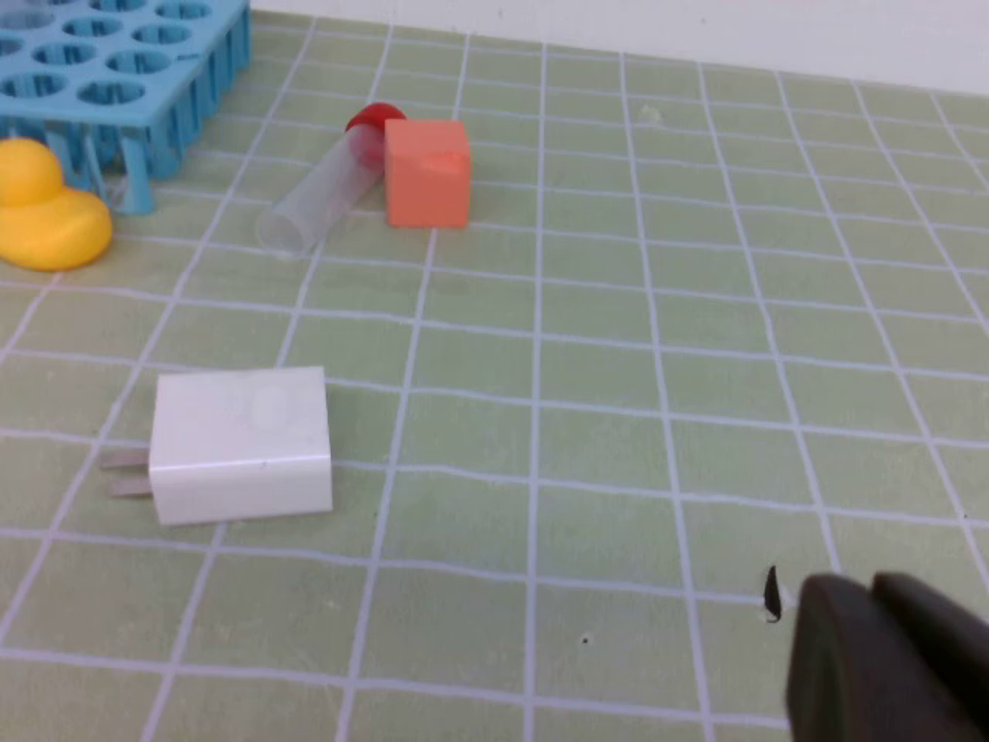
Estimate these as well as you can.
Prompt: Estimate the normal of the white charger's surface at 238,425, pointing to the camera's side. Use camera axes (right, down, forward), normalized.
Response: x=0.11, y=-0.73, z=-0.67

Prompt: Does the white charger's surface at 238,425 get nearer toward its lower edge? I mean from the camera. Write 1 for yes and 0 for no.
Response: 1

